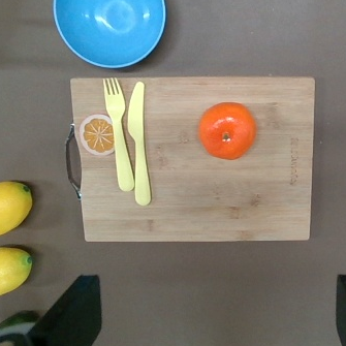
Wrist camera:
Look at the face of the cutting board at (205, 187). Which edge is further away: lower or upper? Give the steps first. Normal (right, down, forward): [-0.15, 0.29, -0.94]
Result: The lower edge
